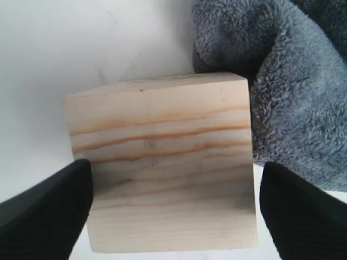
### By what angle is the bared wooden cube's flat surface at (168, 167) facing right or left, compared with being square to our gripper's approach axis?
Left by 4°

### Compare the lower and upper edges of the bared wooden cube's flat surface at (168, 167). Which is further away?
The lower edge

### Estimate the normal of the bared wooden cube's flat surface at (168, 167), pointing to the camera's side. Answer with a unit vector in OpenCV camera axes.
(-0.06, 0.29, -0.96)

